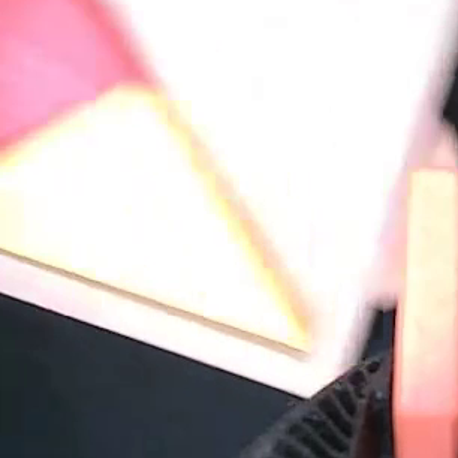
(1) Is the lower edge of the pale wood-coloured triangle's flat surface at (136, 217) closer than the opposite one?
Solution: No.
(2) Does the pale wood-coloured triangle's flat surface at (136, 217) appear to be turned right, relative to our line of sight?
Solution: No.
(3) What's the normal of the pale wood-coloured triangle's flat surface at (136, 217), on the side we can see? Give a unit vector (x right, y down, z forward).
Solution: (-0.30, 0.25, -0.92)
